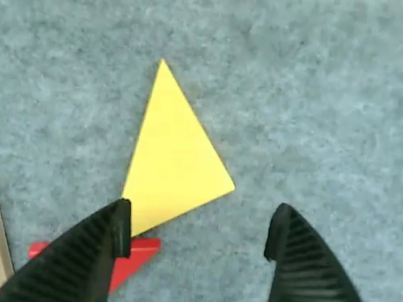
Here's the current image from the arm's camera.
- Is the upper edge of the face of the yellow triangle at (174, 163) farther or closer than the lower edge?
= closer
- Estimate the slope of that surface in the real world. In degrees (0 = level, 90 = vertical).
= 2°
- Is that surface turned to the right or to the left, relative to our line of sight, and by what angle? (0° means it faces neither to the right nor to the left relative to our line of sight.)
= 3° right
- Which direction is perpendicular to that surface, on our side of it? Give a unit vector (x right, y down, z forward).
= x=0.11, y=0.42, z=-0.90
